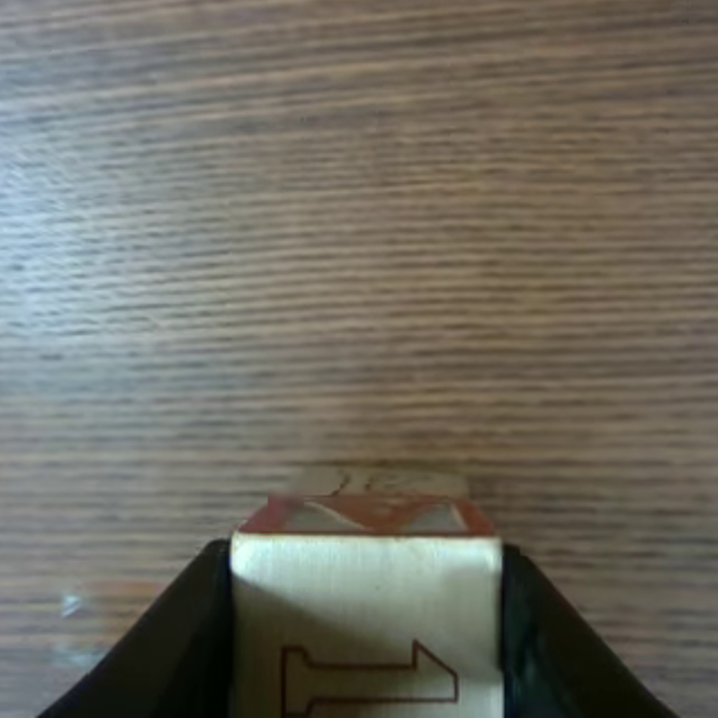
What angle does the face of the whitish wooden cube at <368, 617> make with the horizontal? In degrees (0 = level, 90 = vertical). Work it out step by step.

Normal (right, down, forward): x=-0.02, y=0.03, z=-1.00
Up: x=-0.12, y=0.11, z=-0.99
Result: 8°.

